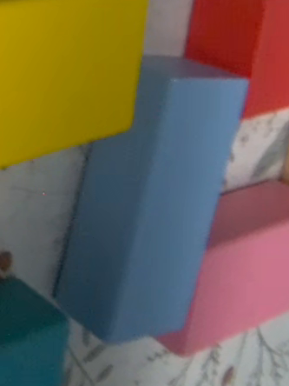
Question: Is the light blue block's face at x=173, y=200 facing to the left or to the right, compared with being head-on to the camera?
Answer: Right

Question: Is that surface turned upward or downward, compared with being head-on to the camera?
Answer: Down

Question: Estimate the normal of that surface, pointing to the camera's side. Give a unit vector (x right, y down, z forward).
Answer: x=0.78, y=0.42, z=-0.48

